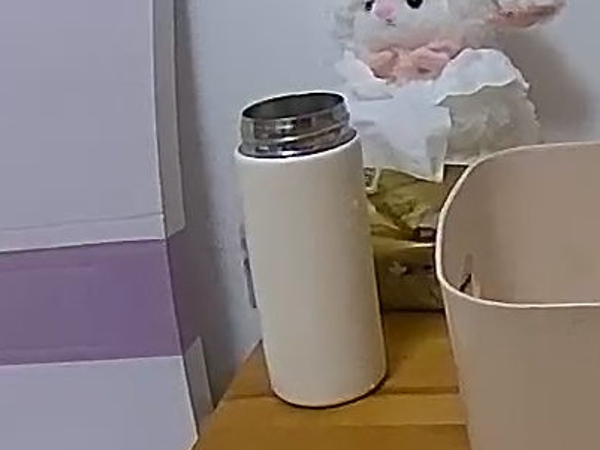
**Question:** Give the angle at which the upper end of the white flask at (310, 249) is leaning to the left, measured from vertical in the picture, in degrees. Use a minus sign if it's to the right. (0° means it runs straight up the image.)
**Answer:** 7

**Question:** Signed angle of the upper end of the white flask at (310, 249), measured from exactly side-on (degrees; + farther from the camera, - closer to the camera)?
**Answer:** -21

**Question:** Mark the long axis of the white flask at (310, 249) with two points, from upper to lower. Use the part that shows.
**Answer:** (293, 94) and (332, 405)

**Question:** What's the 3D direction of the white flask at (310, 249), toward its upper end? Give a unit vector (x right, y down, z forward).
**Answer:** [-0.13, -0.94, -0.32]

